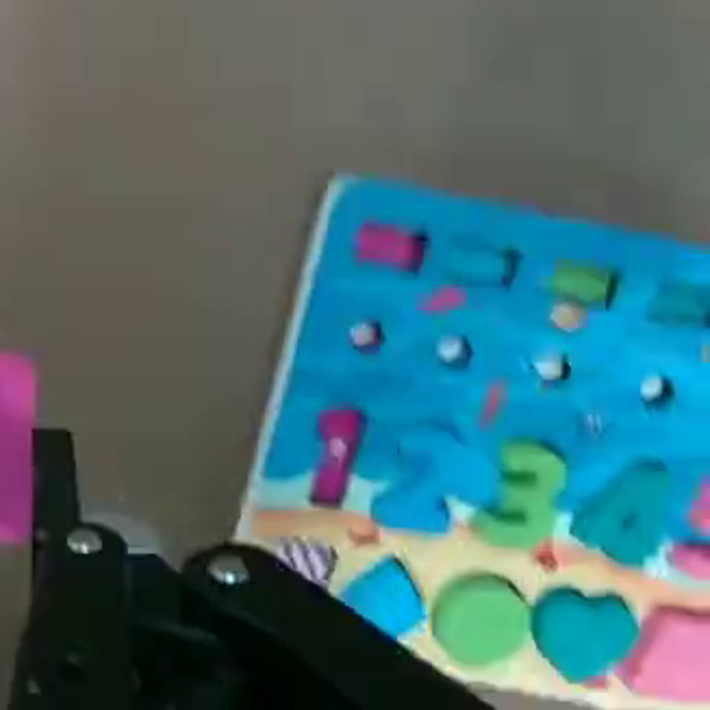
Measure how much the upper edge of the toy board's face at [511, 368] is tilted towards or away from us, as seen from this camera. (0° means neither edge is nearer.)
21 degrees towards

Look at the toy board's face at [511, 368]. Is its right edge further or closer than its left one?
further

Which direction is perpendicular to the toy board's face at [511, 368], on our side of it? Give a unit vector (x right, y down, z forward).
(0.38, 0.31, -0.87)

